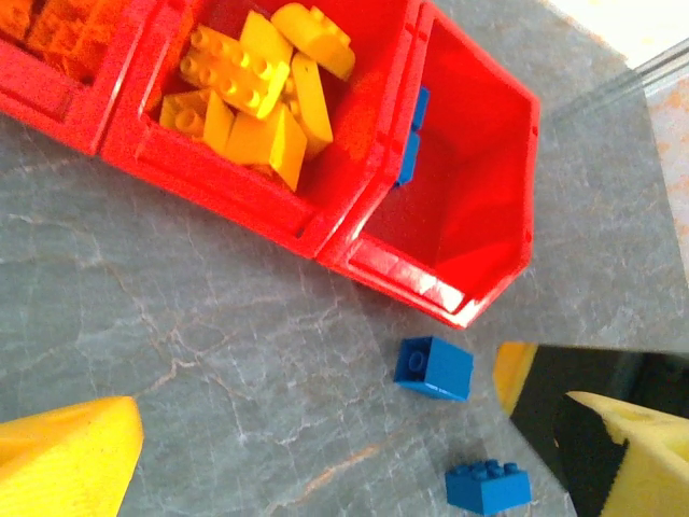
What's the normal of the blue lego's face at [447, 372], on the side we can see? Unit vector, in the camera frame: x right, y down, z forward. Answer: (0.52, -0.24, -0.82)
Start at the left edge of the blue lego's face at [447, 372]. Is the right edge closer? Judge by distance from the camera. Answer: no
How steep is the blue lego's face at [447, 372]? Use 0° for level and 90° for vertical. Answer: 1°
